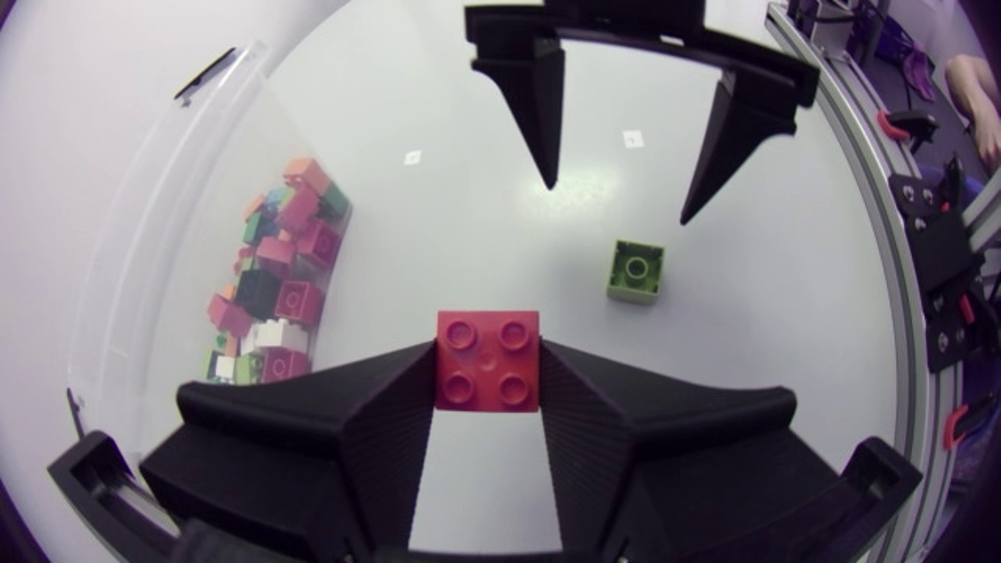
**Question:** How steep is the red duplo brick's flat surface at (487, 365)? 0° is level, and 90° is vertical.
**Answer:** 16 degrees

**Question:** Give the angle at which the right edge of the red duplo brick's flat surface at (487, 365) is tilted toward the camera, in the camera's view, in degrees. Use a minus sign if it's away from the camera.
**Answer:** 3

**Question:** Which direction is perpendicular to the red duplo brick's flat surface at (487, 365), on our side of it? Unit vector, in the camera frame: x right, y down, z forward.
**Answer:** (-0.02, -0.19, -0.98)

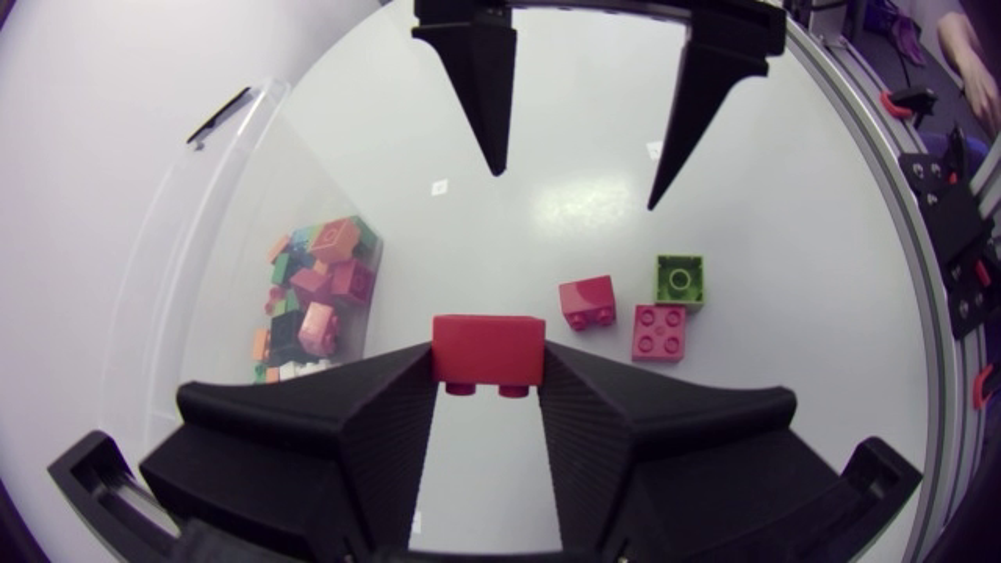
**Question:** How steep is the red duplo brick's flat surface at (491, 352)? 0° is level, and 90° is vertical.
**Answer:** 27 degrees

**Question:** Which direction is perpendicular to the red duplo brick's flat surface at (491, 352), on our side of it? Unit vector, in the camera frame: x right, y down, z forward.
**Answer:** (0.00, -0.05, -1.00)

